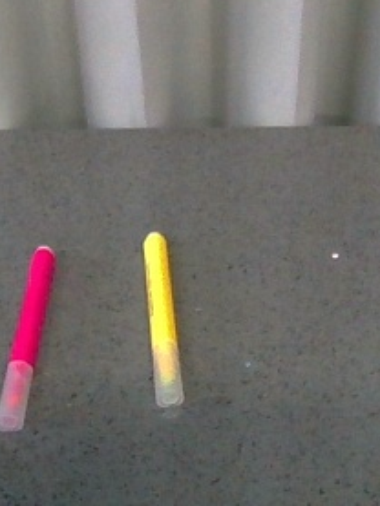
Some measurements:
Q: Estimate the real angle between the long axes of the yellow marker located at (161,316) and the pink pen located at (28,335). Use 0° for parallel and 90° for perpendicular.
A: 7 degrees
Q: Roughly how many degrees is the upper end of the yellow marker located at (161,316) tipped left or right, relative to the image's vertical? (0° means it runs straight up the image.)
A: Left by 6 degrees
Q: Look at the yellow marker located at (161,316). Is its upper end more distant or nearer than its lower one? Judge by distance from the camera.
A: More distant
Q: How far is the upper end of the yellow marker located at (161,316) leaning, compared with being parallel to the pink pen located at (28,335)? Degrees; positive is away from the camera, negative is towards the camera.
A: 3
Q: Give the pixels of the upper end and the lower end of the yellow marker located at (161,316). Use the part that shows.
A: (153,232) and (170,406)
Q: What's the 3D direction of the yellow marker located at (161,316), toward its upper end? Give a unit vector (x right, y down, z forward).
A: x=-0.11, y=-0.70, z=0.70
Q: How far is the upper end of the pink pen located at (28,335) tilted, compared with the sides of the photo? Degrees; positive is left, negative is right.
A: -12
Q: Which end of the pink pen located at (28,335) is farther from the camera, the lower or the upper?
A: The upper end
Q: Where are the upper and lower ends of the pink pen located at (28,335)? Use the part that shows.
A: (47,247) and (7,431)
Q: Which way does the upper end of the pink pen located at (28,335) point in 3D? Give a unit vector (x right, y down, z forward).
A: x=0.01, y=-0.75, z=0.67
